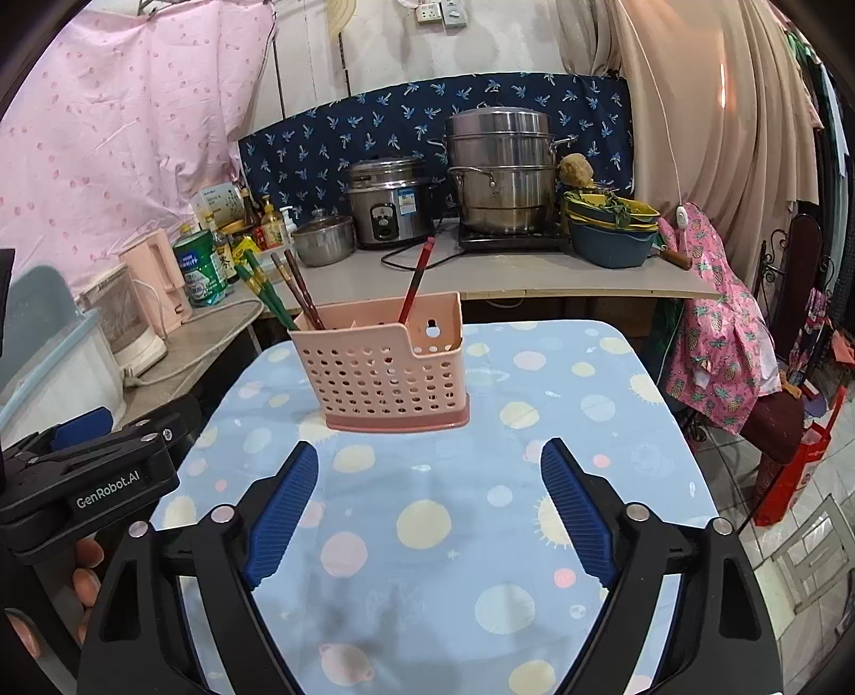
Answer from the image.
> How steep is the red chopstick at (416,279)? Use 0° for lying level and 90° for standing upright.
63°.
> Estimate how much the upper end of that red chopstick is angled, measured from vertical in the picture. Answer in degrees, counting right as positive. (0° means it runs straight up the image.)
20
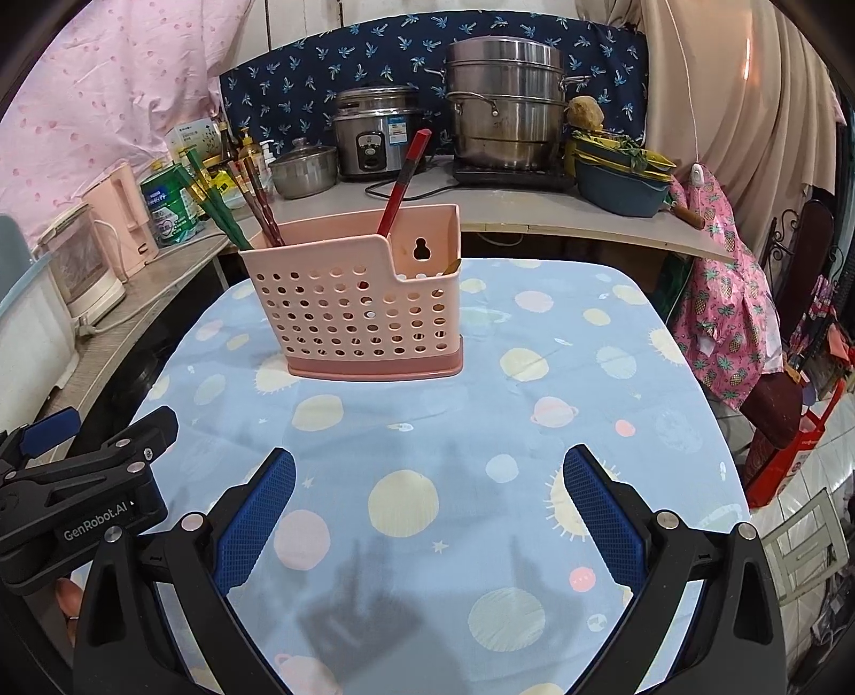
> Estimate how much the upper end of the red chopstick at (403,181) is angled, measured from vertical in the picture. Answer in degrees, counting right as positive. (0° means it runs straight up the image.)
22
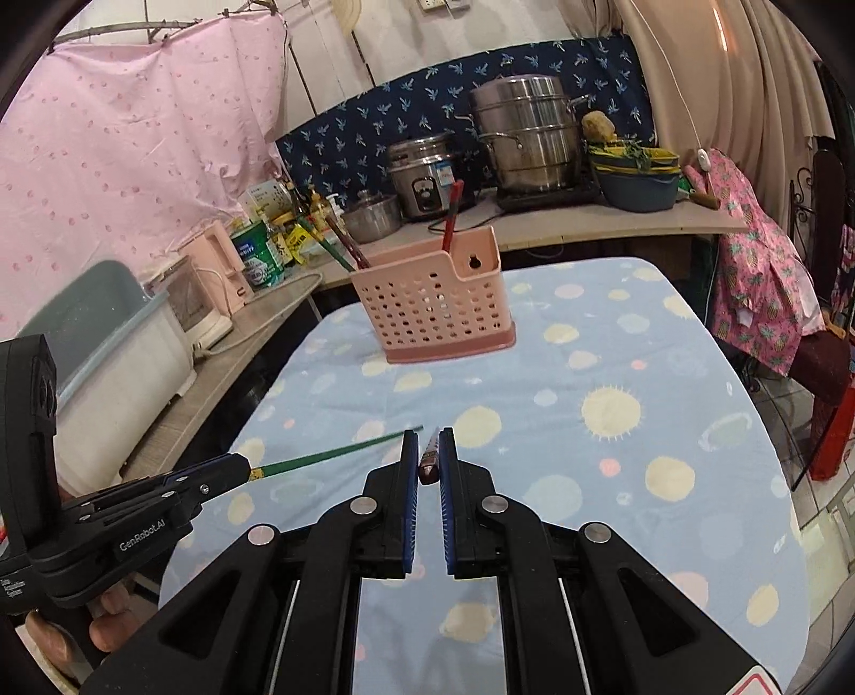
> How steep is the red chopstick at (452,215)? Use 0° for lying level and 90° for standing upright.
63°.
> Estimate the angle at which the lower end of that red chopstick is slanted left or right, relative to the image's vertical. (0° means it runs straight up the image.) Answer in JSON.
{"direction": "left", "degrees": 11}
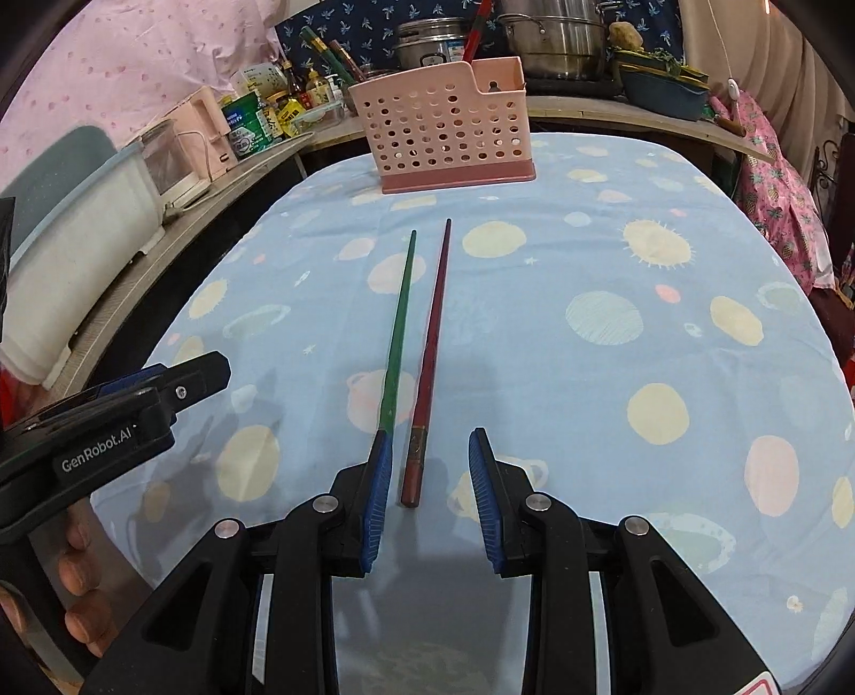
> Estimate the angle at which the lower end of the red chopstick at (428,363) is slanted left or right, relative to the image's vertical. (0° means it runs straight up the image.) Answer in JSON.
{"direction": "left", "degrees": 8}
